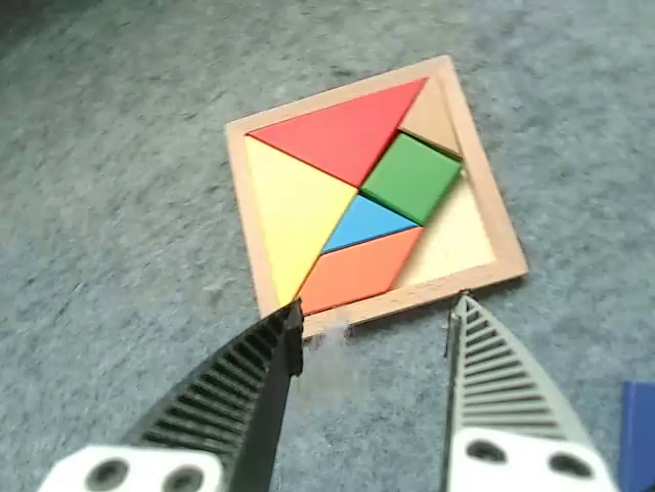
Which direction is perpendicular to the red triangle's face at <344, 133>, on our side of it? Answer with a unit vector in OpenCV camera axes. (-0.15, -0.29, -0.95)
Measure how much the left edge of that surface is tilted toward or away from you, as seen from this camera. Away from me by 8 degrees.
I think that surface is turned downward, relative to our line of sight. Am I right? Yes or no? No.
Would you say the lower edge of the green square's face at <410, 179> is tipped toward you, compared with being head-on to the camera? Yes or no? Yes.
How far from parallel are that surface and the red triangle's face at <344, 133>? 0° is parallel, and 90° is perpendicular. 1 degree.
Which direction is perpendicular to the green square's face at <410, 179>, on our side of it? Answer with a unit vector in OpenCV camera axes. (-0.15, -0.27, -0.95)
